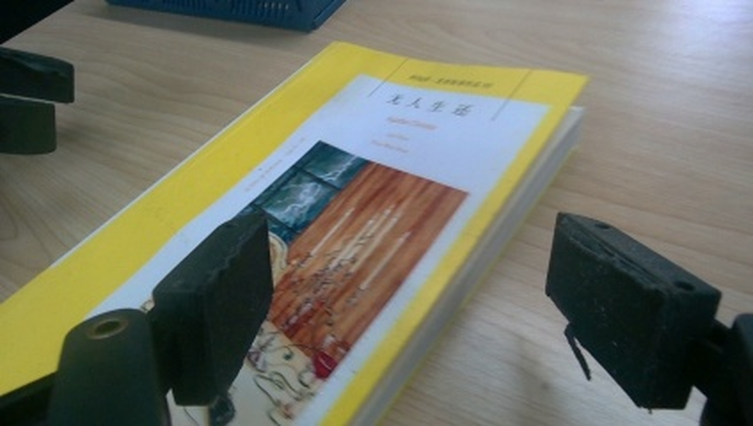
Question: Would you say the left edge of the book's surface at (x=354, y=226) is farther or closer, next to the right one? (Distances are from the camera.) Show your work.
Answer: Normal (right, down, forward): [-0.25, -0.60, -0.76]
Result: farther

